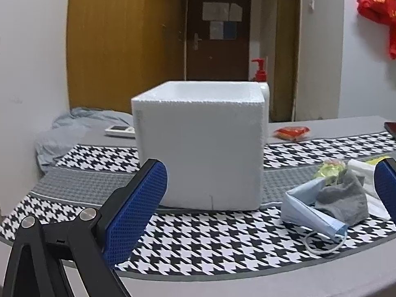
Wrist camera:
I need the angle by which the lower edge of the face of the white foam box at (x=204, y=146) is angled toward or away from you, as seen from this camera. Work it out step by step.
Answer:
Normal (right, down, forward): (-0.17, 0.39, -0.91)
Result: 23 deg away from me.
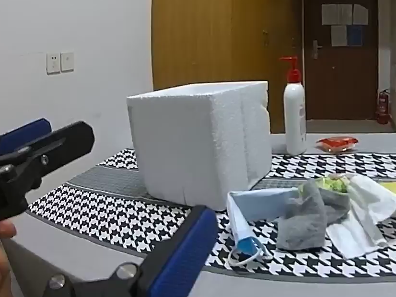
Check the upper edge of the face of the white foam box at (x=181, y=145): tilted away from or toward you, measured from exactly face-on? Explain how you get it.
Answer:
Normal (right, down, forward): (-0.59, 0.30, -0.75)
Result: Toward me.
